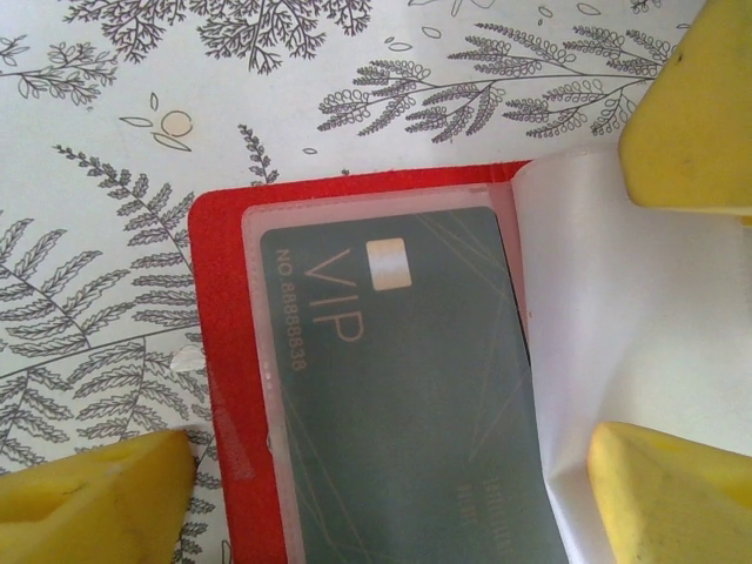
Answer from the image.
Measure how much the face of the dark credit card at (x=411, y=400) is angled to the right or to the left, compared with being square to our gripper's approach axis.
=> To the right by 13°.
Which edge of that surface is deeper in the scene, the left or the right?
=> The right edge.
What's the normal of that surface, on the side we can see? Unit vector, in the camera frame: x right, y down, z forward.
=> [0.16, -0.21, -0.97]
